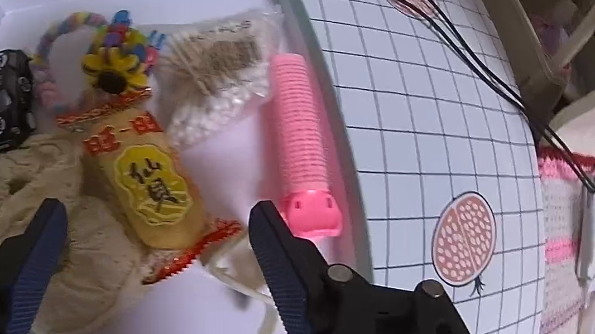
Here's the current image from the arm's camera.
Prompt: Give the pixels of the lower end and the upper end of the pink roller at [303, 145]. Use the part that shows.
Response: [313, 239] and [286, 52]

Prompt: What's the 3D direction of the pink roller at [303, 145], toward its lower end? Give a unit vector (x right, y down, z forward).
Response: (0.13, 0.94, -0.32)

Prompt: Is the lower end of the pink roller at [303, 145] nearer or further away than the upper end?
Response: nearer

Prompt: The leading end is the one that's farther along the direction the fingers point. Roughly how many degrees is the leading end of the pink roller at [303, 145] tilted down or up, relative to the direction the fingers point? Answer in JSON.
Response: {"direction": "up", "degrees": 46}

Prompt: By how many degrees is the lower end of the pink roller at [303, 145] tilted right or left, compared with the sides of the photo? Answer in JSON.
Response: {"direction": "right", "degrees": 8}

